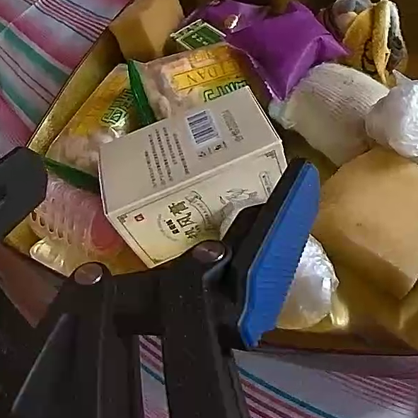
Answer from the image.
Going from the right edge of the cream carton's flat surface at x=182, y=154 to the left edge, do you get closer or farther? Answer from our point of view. Farther.
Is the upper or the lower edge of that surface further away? Upper.
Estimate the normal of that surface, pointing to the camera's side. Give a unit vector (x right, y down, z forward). x=-0.31, y=-0.55, z=-0.78
